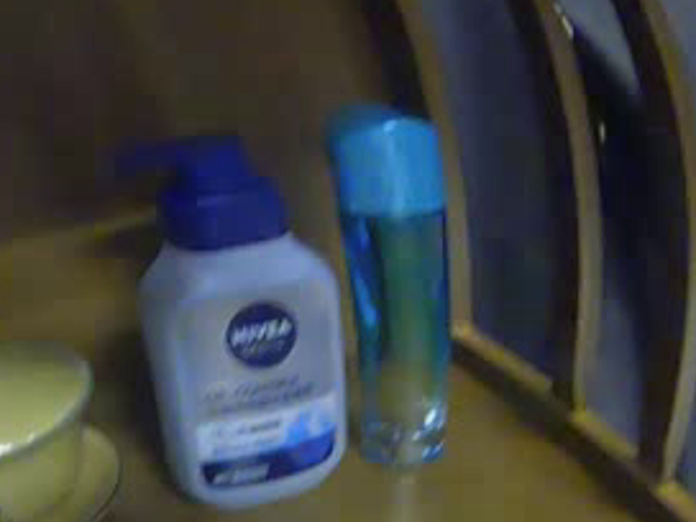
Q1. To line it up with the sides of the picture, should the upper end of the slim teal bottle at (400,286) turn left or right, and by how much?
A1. turn it 5° right

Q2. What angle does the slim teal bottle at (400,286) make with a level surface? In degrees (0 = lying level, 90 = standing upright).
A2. 88°

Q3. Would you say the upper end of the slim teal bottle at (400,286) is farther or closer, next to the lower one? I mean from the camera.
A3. closer

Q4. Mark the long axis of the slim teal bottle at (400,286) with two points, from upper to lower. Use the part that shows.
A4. (370,106) and (403,469)

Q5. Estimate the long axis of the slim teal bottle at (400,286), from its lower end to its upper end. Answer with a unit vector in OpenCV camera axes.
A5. [-0.06, -0.91, -0.42]

